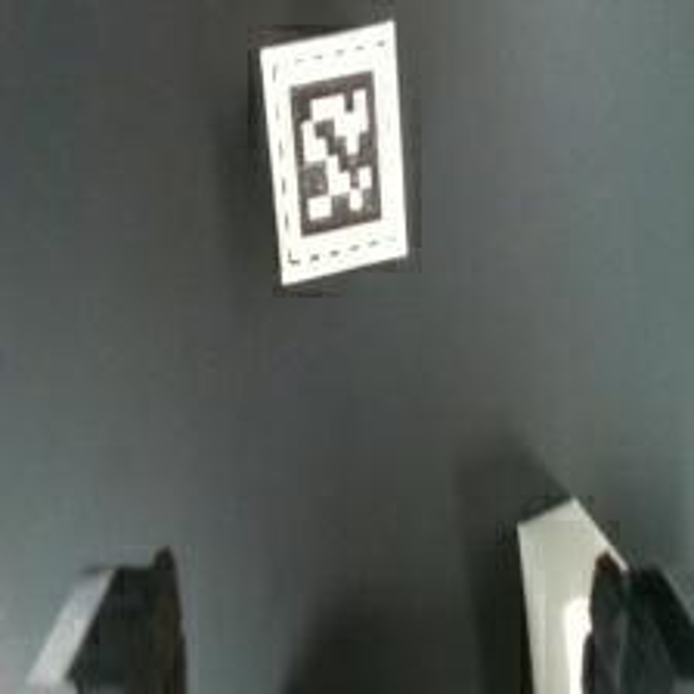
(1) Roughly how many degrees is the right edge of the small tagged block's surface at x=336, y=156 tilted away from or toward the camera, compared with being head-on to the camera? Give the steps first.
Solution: Normal (right, down, forward): x=0.09, y=0.19, z=-0.98
Result: 4° away from the camera
